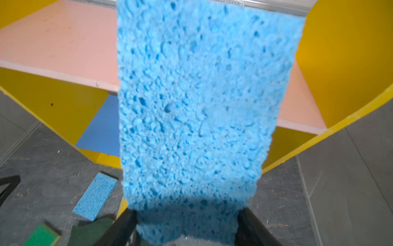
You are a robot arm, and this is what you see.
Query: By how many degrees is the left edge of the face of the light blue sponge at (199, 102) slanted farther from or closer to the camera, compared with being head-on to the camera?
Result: closer by 6°
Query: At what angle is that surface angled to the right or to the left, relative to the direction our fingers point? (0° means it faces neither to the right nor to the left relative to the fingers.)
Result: 0°
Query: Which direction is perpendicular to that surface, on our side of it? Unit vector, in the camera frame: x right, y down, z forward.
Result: [0.08, 0.26, -0.96]
